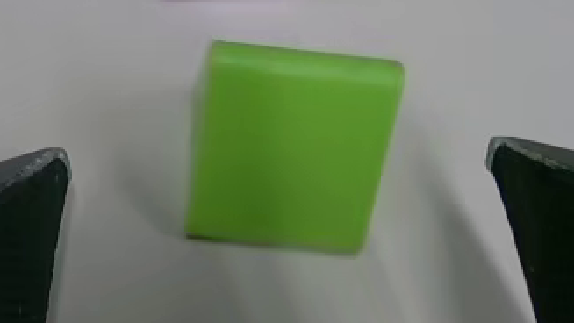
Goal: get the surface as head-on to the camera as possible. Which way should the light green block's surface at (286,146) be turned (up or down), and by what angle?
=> Turn it up by 31 deg.
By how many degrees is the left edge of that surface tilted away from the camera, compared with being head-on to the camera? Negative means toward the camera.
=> -8
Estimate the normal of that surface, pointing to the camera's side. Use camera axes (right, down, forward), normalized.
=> x=0.12, y=0.53, z=-0.84
